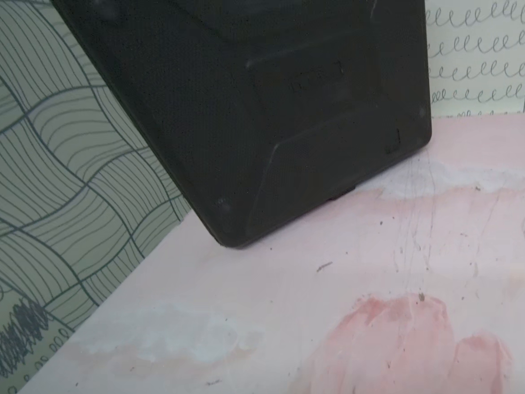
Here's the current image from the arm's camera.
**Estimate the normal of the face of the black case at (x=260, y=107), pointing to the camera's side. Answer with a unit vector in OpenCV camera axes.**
x=0.31, y=0.37, z=-0.88

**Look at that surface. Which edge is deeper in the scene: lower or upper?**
The lower edge

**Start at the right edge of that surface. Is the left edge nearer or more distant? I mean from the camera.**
Nearer

